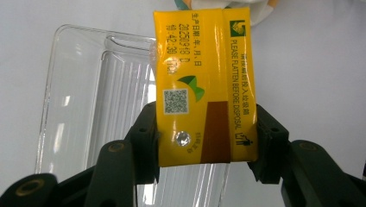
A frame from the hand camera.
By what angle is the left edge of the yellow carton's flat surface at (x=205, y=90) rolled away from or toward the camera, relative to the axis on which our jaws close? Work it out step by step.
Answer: Normal (right, down, forward): [0.03, 0.05, -1.00]
Line between the fingertips: [1.00, 0.01, 0.00]
Result: 2 deg toward
